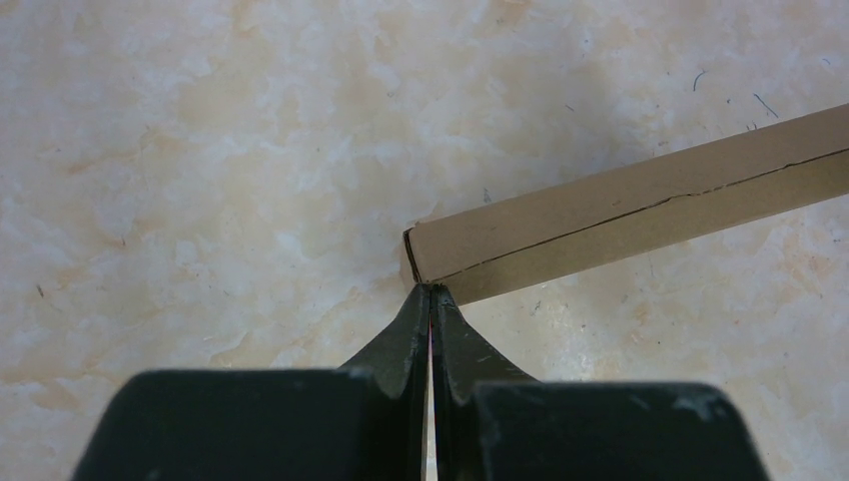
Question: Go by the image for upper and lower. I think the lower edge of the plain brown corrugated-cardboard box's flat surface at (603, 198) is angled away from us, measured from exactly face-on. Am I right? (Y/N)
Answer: N

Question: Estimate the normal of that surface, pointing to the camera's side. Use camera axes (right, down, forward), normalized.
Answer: [-0.08, -0.52, -0.85]

